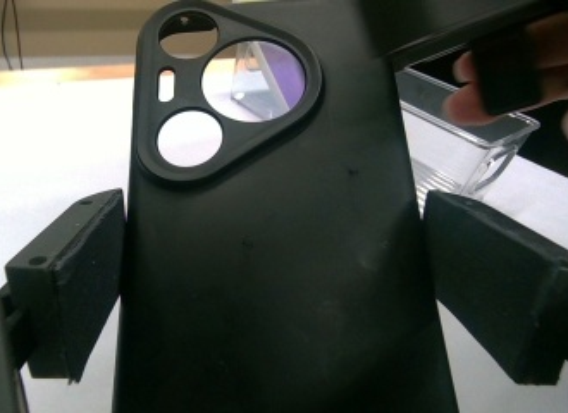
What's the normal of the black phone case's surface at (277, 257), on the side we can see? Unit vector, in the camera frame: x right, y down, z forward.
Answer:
x=0.08, y=-0.26, z=-0.96
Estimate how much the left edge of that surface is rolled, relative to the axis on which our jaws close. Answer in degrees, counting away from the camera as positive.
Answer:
3
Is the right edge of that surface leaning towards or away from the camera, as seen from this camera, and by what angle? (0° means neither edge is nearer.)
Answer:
4 degrees away
